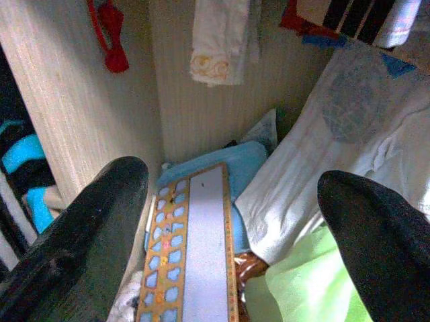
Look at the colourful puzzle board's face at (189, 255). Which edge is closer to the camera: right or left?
right
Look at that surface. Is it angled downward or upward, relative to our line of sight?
up
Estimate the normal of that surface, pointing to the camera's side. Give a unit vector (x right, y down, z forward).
x=-0.45, y=-0.59, z=-0.67
